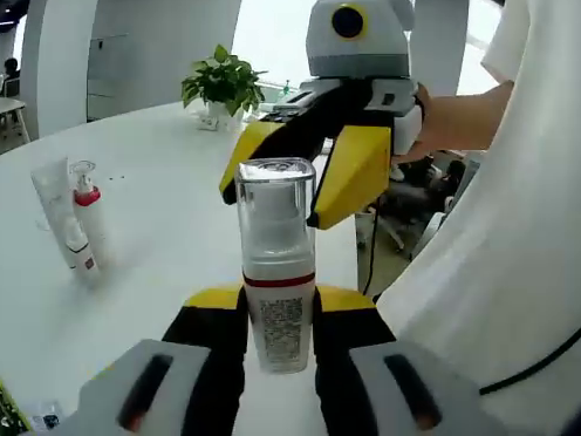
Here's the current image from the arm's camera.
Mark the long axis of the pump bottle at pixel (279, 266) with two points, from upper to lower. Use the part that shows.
(274, 158) and (284, 373)
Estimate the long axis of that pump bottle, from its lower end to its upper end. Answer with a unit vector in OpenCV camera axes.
[-0.03, -0.95, -0.31]
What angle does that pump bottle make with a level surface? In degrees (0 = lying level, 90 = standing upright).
70 deg.
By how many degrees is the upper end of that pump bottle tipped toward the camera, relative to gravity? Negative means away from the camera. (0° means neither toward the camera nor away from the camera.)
-13
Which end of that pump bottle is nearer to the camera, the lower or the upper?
The upper end.
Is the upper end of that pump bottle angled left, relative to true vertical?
Yes.
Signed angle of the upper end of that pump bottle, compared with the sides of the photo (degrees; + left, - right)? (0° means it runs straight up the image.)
3
